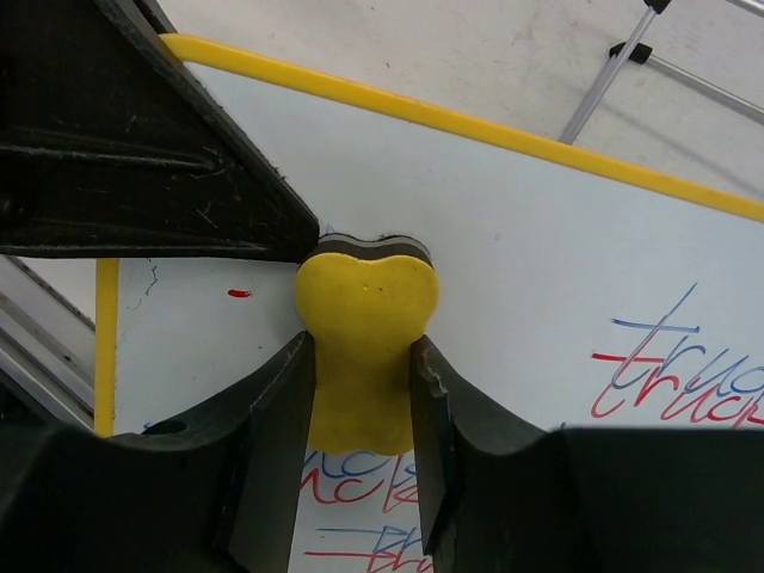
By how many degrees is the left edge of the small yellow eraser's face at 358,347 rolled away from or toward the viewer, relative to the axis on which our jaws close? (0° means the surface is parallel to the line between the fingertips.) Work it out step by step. Normal (right, down, forward): x=0.02, y=0.40, z=-0.92
Line between the fingertips: x=1.00, y=0.01, z=0.00
Result: 1° toward
